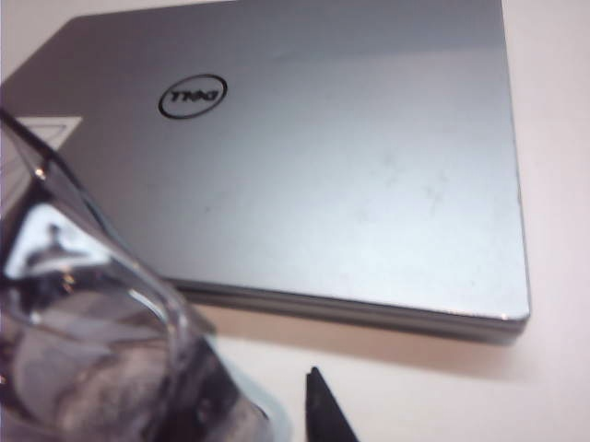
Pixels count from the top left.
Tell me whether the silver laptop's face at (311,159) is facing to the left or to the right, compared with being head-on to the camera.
Left

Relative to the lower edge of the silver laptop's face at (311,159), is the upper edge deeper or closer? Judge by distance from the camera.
Deeper

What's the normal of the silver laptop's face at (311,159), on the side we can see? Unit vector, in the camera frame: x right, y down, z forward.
(-0.20, -0.61, -0.77)

